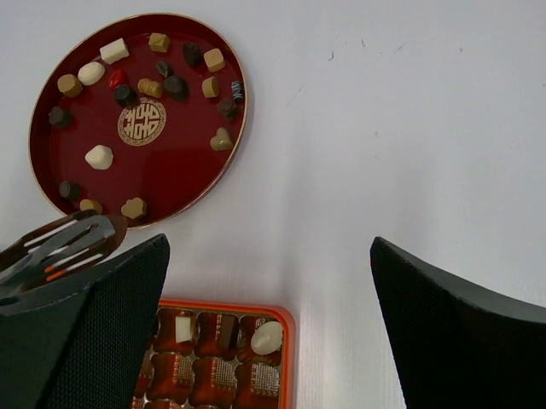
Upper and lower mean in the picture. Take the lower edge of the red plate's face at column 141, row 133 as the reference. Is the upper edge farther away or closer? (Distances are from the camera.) Farther away
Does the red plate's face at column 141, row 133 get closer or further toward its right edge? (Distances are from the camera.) Closer
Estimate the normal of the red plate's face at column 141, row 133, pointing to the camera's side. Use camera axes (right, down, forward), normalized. x=-0.18, y=-0.22, z=-0.96
